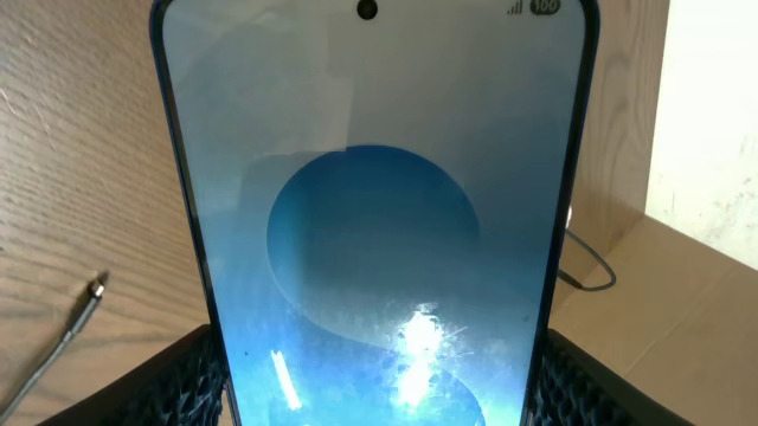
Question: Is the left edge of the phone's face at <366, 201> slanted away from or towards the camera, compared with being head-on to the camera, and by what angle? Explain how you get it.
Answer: Normal (right, down, forward): x=-0.04, y=0.34, z=-0.94
Result: away by 4°

